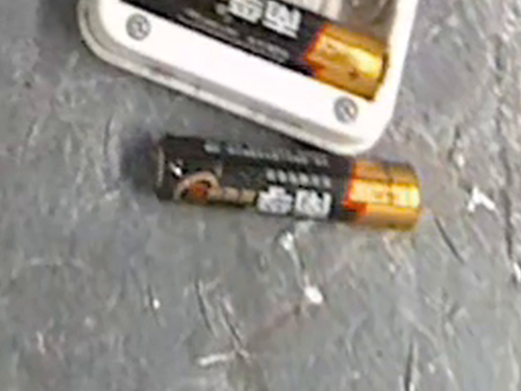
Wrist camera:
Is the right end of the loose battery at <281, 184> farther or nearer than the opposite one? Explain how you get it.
Ends: right <422, 203>; left <146, 167>
Axis, left to right (right, down, forward): [0.97, 0.08, 0.25]
Result: farther
